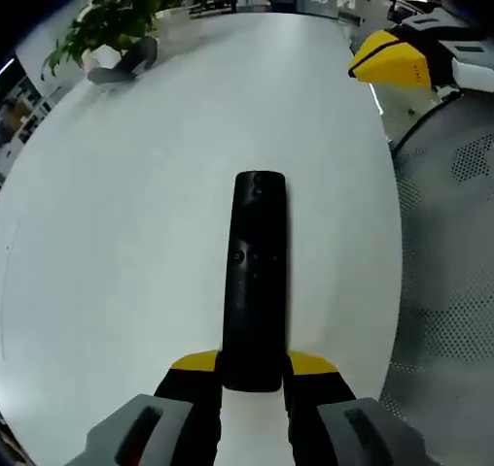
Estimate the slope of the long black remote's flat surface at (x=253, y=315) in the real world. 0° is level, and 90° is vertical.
2 deg
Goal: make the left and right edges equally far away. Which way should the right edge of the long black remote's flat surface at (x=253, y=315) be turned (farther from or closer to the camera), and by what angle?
Turn it farther from the camera by 1 deg
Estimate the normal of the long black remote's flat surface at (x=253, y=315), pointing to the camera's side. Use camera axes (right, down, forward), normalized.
x=-0.05, y=-0.34, z=-0.94
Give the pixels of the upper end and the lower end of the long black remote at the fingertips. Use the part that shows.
(x=261, y=171) and (x=251, y=391)
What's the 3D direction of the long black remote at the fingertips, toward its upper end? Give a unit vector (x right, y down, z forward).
x=0.06, y=-0.94, z=0.33
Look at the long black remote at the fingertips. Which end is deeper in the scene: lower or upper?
Upper
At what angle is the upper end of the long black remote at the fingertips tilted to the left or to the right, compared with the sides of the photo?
Right by 3 deg
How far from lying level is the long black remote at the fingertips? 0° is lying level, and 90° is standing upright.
1 deg
